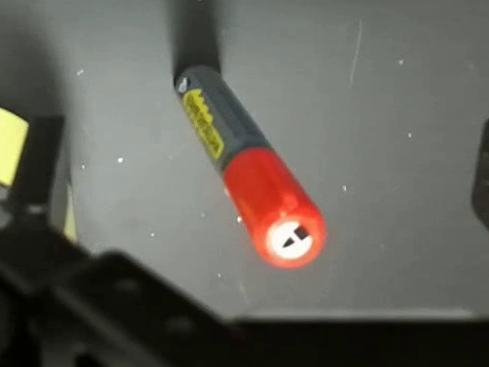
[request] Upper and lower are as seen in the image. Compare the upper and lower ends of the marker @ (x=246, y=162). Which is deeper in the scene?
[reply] the upper end
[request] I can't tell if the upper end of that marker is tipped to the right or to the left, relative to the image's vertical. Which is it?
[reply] to the left
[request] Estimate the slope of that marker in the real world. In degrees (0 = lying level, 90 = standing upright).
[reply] 87 degrees
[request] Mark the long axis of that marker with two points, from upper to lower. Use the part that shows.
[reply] (x=189, y=67) and (x=307, y=263)
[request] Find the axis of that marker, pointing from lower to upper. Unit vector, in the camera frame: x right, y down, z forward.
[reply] x=-0.24, y=-0.43, z=0.87
